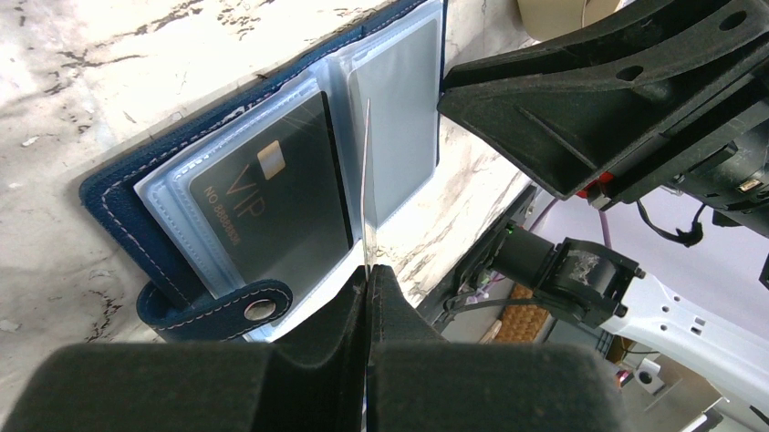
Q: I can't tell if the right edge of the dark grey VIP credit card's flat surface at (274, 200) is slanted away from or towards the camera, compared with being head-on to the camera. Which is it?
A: away
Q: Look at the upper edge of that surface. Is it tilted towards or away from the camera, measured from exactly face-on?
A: towards
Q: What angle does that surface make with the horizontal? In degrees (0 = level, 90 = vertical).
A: 9°
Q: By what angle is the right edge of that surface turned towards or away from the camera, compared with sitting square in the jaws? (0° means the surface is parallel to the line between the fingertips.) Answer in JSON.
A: {"direction": "away", "degrees": 51}
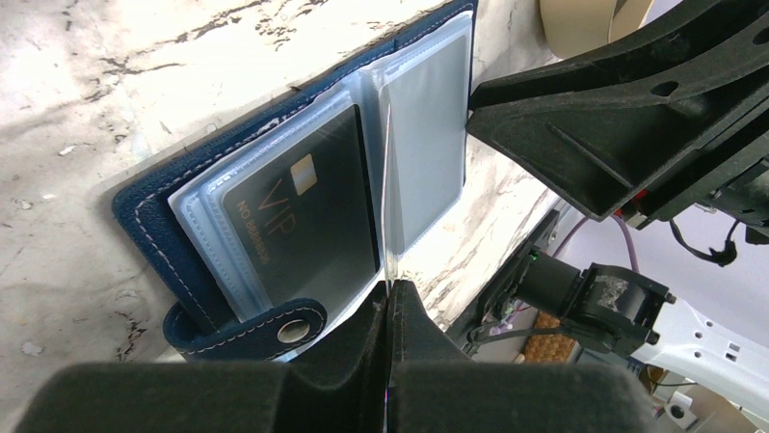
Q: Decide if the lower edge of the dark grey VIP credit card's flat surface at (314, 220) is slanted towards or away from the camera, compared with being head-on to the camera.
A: away
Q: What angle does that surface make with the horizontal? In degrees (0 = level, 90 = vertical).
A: 2°
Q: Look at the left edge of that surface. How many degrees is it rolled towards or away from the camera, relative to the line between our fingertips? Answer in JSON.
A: {"direction": "towards", "degrees": 53}
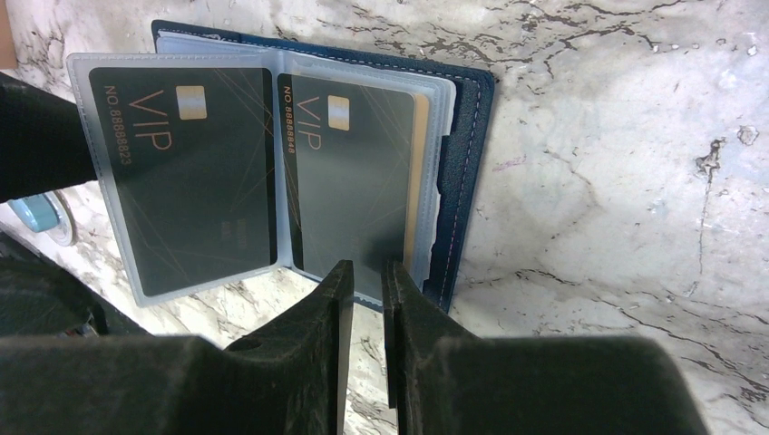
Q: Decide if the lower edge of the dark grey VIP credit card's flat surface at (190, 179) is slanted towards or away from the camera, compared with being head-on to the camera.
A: away
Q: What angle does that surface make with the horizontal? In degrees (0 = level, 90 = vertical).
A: 72°
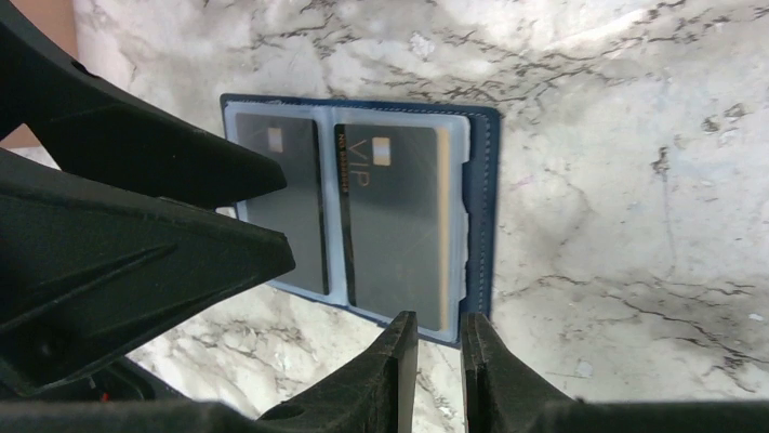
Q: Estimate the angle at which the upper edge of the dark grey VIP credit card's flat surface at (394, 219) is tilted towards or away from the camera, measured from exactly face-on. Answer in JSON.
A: {"direction": "towards", "degrees": 16}
